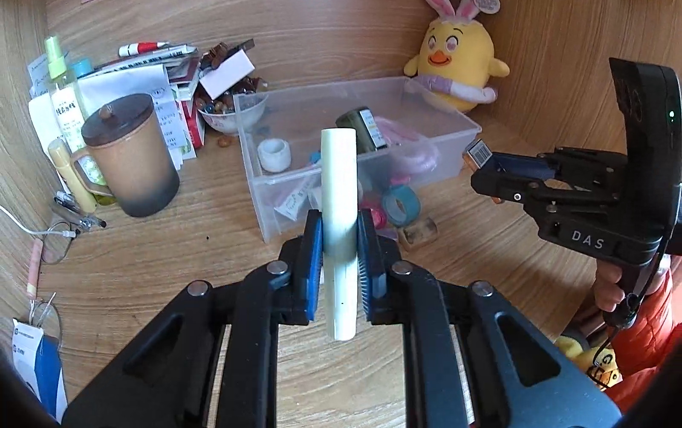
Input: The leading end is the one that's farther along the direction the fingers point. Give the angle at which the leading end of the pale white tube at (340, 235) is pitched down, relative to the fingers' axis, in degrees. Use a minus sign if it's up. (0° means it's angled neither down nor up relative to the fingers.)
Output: -72
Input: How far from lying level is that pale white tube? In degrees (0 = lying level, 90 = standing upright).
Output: 51 deg
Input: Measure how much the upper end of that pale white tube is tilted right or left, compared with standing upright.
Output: 8 deg left
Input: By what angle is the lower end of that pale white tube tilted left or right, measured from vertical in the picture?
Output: 1 deg right
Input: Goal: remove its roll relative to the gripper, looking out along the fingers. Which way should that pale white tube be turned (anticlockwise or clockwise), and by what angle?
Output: turn it 2 deg clockwise
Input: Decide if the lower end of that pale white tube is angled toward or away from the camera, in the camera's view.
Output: away from the camera
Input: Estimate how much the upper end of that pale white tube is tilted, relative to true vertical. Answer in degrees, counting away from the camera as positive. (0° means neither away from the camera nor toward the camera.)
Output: 39
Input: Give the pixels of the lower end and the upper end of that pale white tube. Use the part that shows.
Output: (342, 340) and (337, 128)
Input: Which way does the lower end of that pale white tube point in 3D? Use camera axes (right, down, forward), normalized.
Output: [0.02, 0.98, 0.20]
